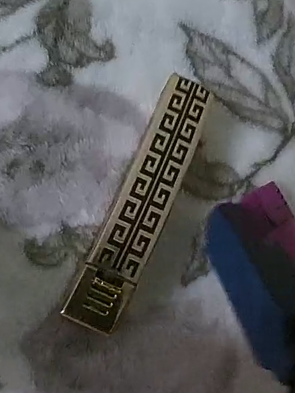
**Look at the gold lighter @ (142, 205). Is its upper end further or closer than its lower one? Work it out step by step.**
Ends: upper (193, 80); lower (85, 327)
Axis, lower to upper (right, down, forward): x=0.38, y=-0.89, z=0.27
Result: further

